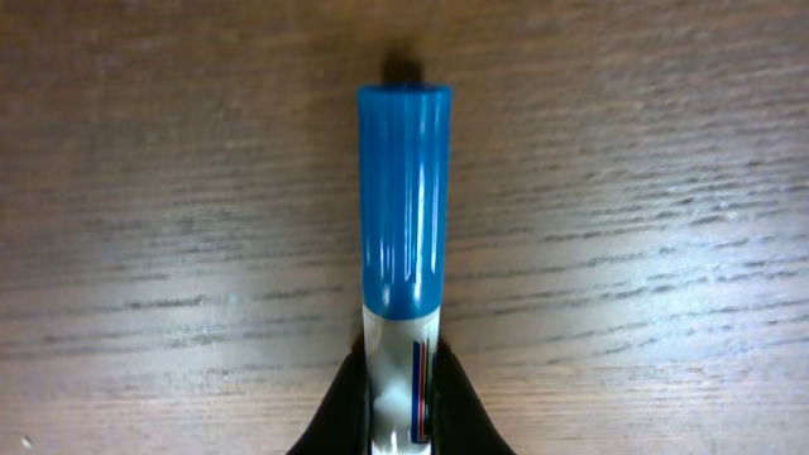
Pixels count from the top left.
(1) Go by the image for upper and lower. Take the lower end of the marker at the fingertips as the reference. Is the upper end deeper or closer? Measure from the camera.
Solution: closer
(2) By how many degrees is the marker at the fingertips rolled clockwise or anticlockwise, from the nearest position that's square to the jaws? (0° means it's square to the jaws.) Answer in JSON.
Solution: {"direction": "none", "degrees": 0}
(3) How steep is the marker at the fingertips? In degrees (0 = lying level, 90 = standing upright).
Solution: 5°
